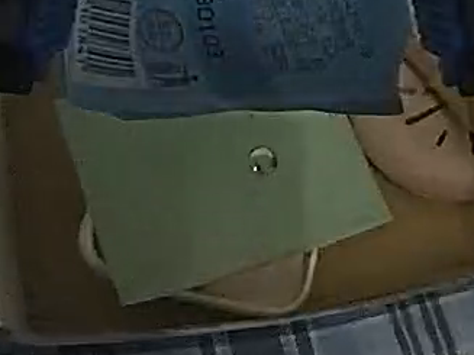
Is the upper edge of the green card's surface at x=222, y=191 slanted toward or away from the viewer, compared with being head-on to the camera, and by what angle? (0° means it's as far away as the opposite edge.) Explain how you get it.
Normal (right, down, forward): x=0.42, y=-0.21, z=-0.88
Result: away by 12°
